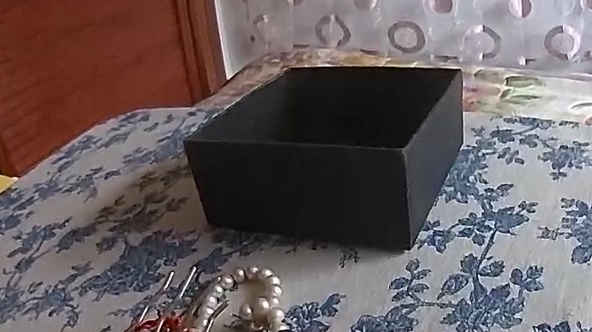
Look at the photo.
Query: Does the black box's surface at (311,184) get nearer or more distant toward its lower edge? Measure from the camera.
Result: more distant
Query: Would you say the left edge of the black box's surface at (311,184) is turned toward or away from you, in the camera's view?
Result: away
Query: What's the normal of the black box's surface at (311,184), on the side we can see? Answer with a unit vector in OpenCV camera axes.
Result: x=-0.45, y=0.46, z=-0.76
